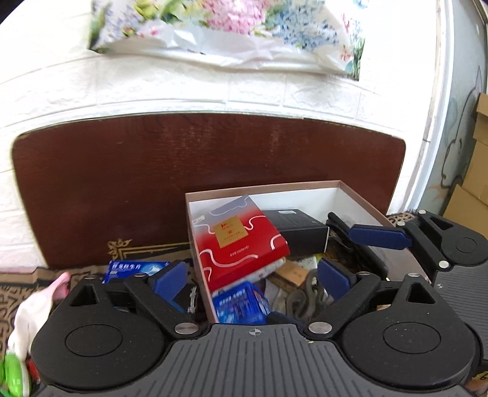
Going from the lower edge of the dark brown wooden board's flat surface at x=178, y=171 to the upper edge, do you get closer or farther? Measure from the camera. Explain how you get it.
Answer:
Normal (right, down, forward): x=0.33, y=0.44, z=-0.83
Result: Closer.
